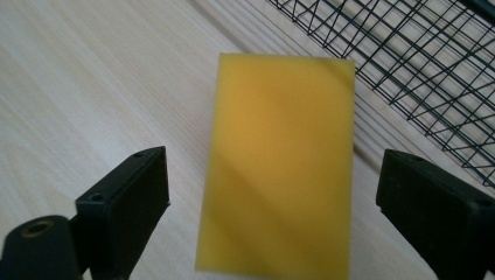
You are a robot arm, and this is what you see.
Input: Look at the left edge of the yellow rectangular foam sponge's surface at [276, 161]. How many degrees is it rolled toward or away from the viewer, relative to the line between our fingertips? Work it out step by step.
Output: Normal (right, down, forward): [-0.09, -0.18, -0.98]
Line between the fingertips: [1.00, 0.01, 0.01]
Result: 5° away from the viewer.
